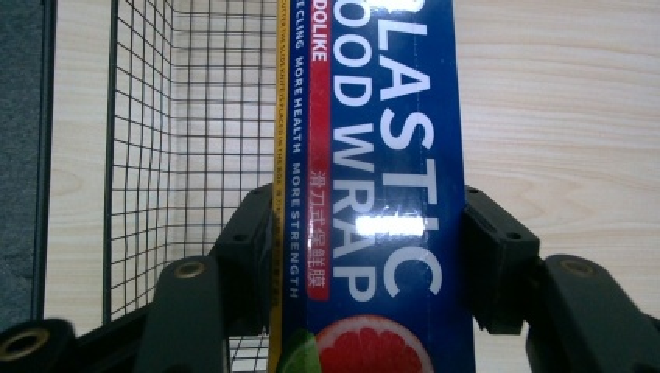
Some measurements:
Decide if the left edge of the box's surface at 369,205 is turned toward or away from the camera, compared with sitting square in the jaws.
toward the camera

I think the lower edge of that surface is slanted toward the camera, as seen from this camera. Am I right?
yes

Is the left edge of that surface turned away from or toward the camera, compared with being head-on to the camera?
toward the camera

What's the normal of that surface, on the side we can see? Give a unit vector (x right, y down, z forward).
[0.15, -0.21, -0.97]

